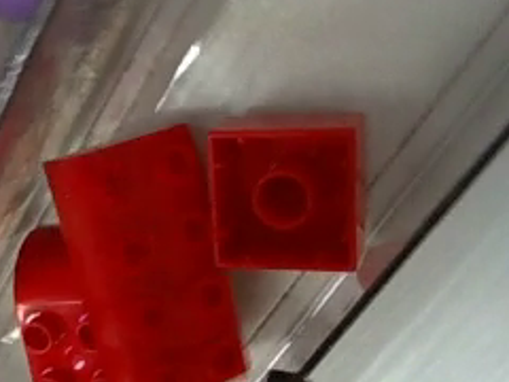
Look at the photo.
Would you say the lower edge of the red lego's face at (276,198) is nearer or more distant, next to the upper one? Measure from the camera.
More distant
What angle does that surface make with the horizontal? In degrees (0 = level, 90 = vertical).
3°
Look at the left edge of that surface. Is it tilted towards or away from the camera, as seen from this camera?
Away from the camera
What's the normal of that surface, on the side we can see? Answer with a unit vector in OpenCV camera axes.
[-0.18, 0.29, -0.94]
